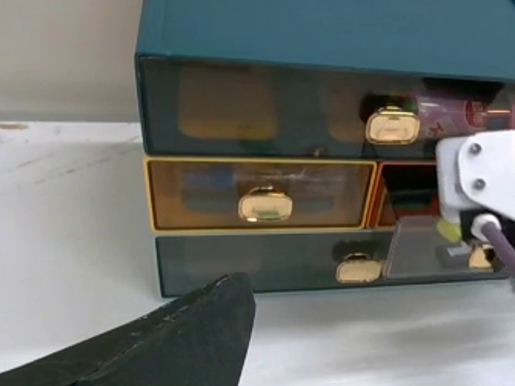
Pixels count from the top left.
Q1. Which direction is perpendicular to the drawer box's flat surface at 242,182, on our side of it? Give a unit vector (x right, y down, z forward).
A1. x=0.06, y=0.64, z=-0.76

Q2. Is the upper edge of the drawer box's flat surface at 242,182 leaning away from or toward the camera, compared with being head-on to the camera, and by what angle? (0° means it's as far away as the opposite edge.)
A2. 39 degrees toward.

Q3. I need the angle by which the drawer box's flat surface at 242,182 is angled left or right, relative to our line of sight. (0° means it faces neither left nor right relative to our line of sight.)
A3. 3 degrees right.

